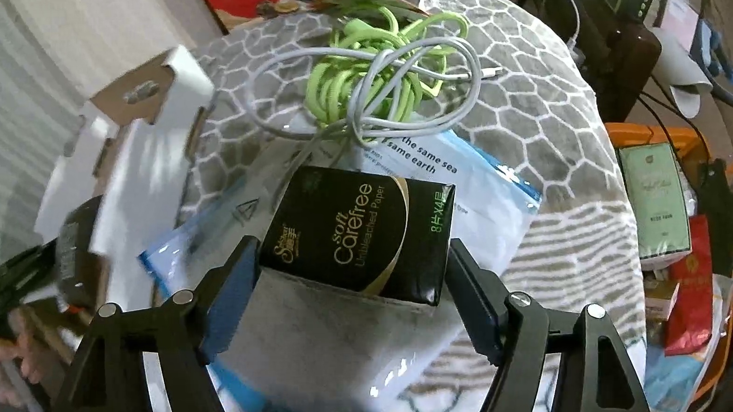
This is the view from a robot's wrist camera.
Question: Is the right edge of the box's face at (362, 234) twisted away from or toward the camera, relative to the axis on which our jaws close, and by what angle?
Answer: 9° toward the camera

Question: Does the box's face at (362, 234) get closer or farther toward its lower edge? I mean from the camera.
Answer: closer

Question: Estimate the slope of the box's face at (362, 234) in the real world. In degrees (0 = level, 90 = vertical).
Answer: 6°

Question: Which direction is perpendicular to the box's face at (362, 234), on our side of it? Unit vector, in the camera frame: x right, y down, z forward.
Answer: [-0.11, -0.46, -0.88]

